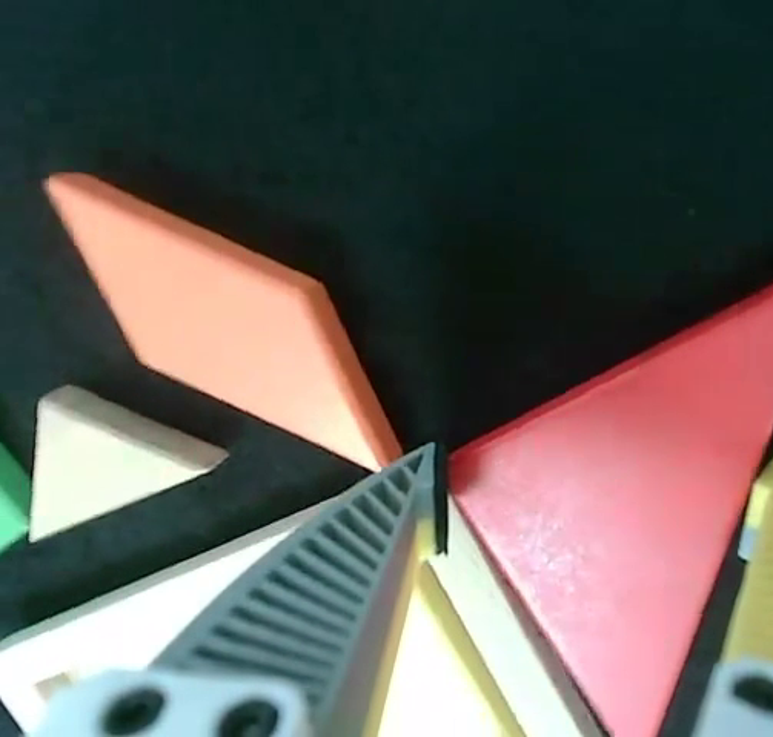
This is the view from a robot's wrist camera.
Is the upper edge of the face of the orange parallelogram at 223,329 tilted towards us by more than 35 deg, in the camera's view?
no
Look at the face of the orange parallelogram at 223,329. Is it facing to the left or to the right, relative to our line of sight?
to the left
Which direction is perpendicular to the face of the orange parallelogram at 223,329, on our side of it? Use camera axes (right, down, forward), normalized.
x=-0.30, y=0.37, z=-0.88
